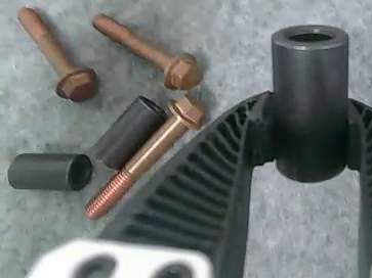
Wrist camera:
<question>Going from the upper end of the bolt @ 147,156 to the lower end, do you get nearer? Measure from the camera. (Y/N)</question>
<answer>N</answer>
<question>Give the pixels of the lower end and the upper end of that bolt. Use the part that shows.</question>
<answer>88,217 and 199,102</answer>
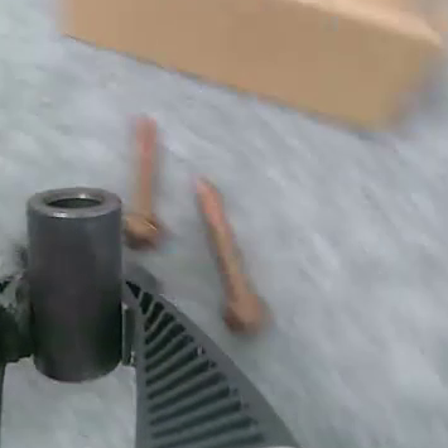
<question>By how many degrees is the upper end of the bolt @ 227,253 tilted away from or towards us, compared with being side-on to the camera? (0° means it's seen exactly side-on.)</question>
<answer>Away by 29 degrees.</answer>
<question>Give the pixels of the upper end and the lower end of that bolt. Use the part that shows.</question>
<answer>203,177 and 251,332</answer>
